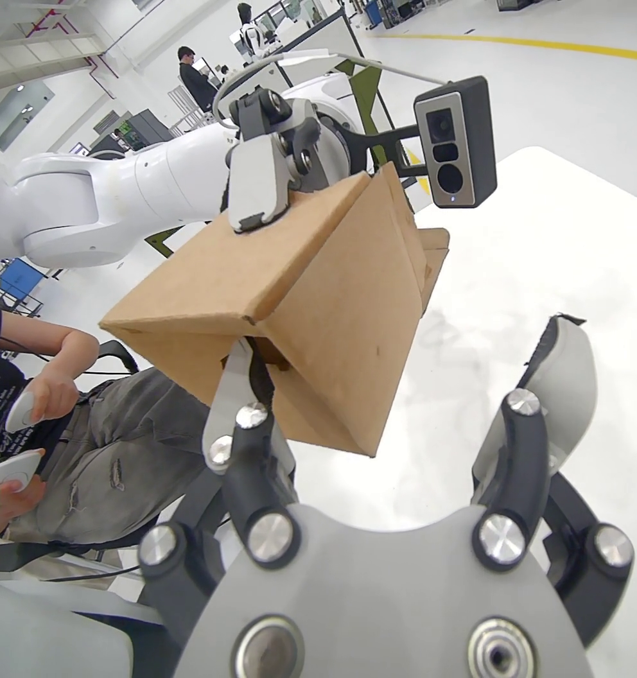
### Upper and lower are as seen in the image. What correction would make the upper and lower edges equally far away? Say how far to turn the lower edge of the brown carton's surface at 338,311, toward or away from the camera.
turn it toward the camera by 2°

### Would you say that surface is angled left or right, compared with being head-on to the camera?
right

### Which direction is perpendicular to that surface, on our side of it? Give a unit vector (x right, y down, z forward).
x=0.75, y=0.07, z=-0.66

